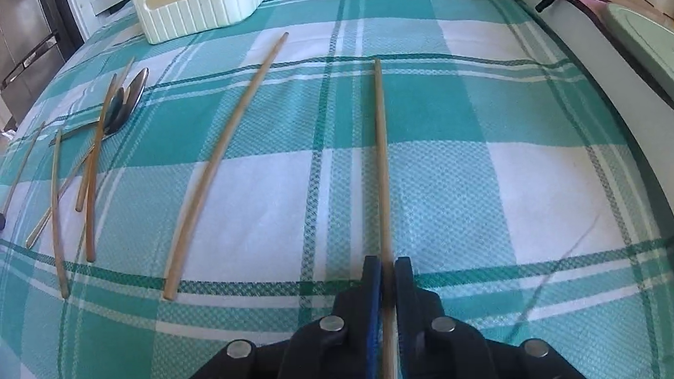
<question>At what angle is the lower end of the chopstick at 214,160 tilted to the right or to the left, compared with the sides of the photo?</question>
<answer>25 degrees to the left</answer>
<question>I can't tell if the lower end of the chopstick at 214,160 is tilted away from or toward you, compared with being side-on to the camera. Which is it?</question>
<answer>toward me</answer>
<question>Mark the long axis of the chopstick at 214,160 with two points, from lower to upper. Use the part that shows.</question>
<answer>165,299 and 287,32</answer>
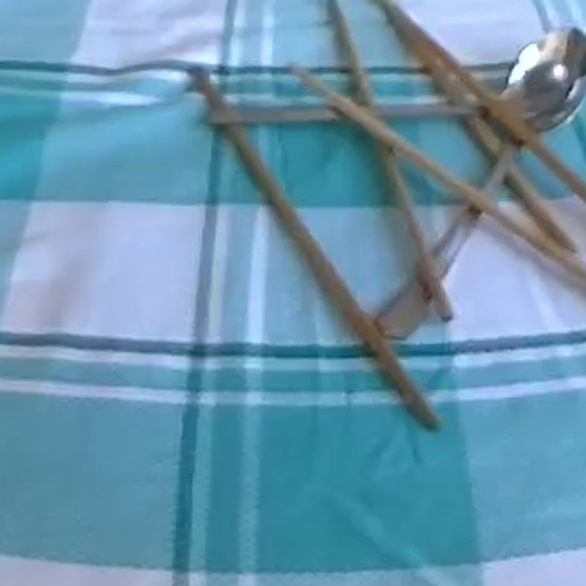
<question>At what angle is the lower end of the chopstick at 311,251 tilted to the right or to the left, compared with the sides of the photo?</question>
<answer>34 degrees to the right</answer>
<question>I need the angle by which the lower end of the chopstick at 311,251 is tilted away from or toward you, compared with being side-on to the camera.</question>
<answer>36 degrees toward me</answer>
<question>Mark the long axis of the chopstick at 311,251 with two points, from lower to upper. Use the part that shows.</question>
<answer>435,428 and 192,69</answer>
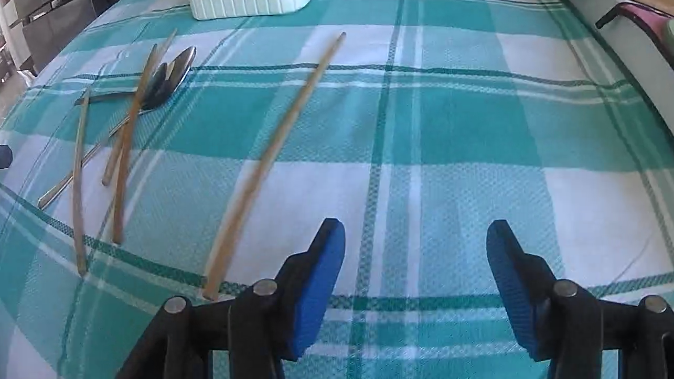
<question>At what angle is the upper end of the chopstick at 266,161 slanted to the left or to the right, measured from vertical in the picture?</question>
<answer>28 degrees to the right</answer>
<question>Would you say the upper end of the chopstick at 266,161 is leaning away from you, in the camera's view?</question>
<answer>yes</answer>
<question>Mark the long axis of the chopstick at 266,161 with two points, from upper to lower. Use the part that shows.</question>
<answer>345,32 and 203,297</answer>
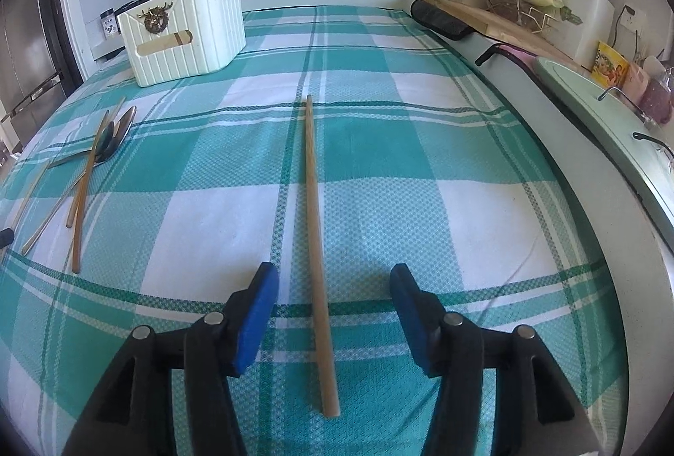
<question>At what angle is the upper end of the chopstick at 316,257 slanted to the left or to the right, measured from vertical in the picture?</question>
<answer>4 degrees to the left</answer>
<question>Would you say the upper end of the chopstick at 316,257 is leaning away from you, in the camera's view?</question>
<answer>yes</answer>
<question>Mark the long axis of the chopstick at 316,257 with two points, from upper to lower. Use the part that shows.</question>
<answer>308,95 and 330,417</answer>
